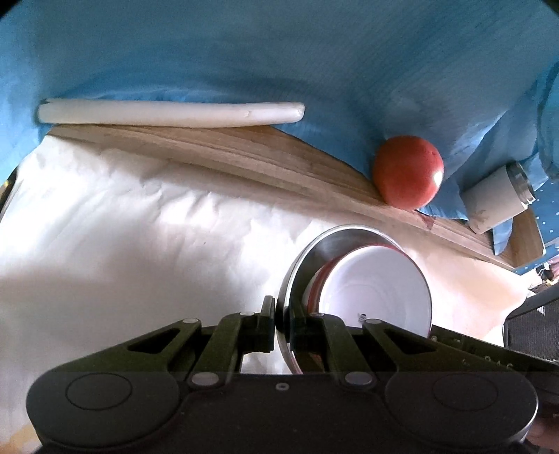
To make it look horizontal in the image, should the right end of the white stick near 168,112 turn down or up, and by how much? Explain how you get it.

Ends: right 302,126; left 37,121
Result: turn it up by 1 deg

